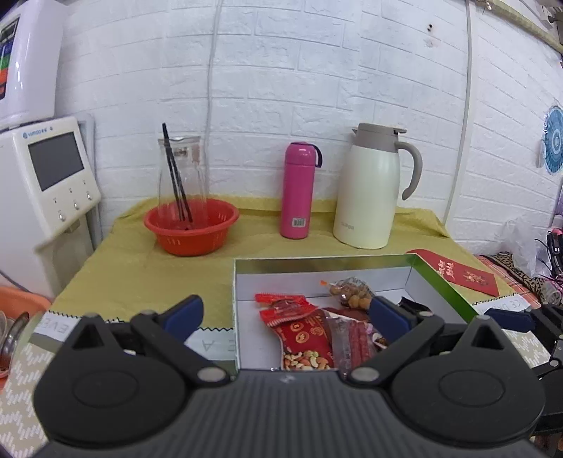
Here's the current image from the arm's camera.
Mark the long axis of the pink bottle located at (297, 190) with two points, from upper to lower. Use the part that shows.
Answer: (303, 142) and (292, 238)
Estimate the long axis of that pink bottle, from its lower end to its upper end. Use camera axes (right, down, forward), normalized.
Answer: (0.09, -0.94, -0.32)
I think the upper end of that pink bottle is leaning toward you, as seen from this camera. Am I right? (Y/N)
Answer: Y
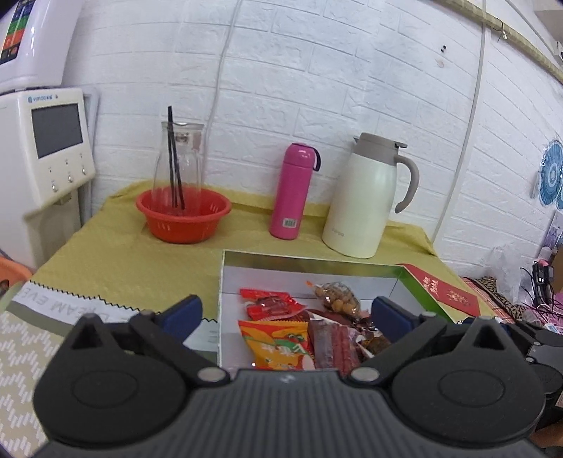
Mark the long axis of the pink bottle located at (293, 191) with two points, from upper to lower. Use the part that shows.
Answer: (304, 144) and (281, 238)
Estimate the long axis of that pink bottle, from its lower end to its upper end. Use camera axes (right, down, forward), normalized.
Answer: (0.22, -0.93, -0.30)
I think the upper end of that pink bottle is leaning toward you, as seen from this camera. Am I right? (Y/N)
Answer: Y
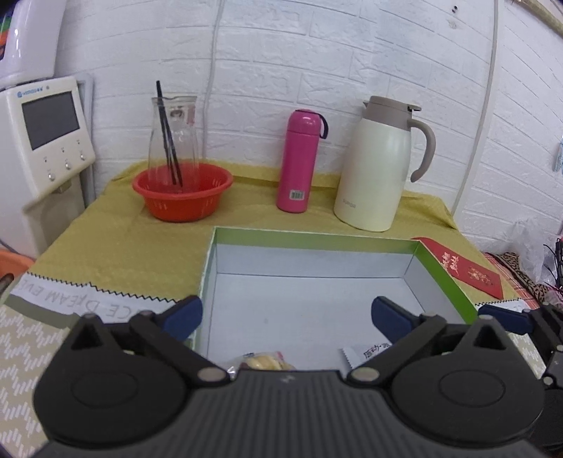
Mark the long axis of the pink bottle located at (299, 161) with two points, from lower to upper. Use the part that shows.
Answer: (288, 212) and (310, 110)
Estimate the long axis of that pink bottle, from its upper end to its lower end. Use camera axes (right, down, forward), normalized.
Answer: (-0.19, 0.89, 0.41)
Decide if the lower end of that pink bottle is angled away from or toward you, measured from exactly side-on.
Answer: Away.
